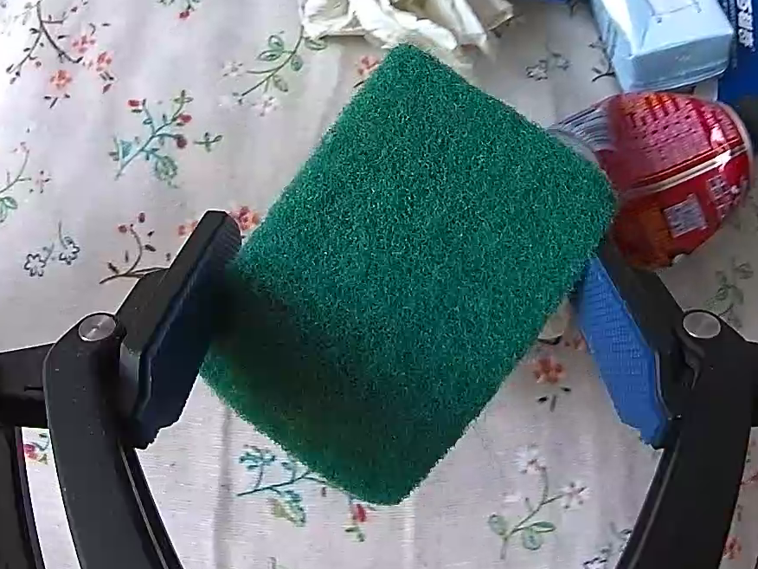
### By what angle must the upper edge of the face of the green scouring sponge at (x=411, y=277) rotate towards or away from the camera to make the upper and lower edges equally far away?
turn it 3° away from the camera

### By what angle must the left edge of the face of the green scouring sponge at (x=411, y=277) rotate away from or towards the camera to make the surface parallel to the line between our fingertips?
turn it 2° away from the camera

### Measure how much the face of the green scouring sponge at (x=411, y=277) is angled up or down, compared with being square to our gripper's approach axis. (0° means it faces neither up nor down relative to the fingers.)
34° up

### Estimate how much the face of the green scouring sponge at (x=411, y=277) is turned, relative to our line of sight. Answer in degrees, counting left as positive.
-3

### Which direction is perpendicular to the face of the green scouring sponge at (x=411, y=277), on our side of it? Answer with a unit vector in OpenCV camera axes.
[0.00, 0.07, -1.00]

